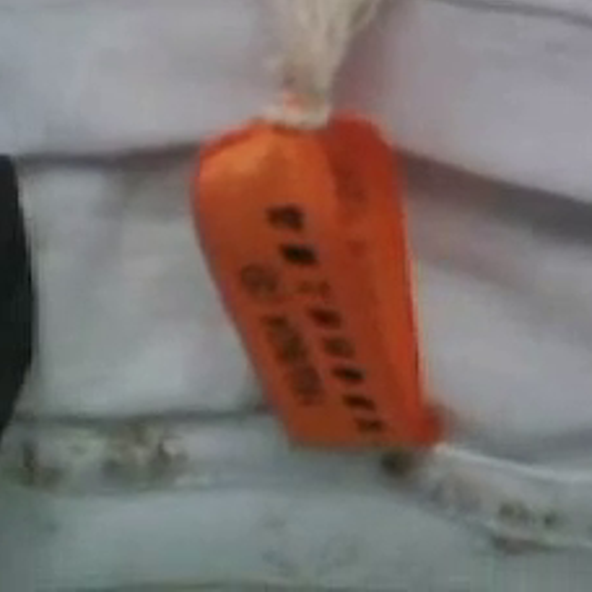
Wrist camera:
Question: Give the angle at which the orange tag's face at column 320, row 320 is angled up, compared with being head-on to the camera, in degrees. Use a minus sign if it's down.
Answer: -54

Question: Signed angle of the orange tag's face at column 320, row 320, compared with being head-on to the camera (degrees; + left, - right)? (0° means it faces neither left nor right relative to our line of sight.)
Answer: 3

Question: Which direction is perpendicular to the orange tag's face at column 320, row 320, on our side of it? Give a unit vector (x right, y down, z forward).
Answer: (-0.04, 0.80, -0.59)

